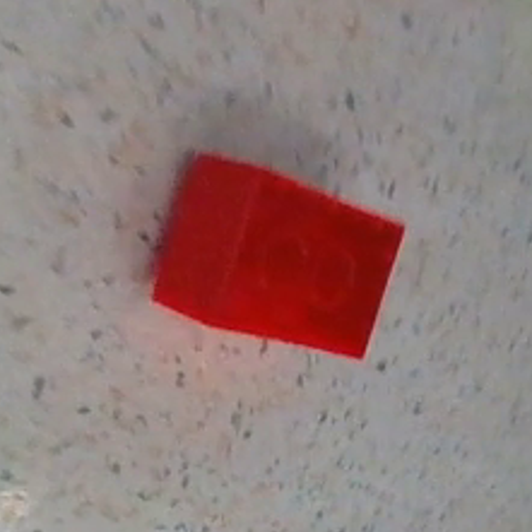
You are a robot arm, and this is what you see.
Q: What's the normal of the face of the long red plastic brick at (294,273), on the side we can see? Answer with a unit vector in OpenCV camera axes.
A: [0.67, 0.28, -0.69]
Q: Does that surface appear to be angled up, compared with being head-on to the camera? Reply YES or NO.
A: NO
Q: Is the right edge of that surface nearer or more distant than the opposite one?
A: more distant
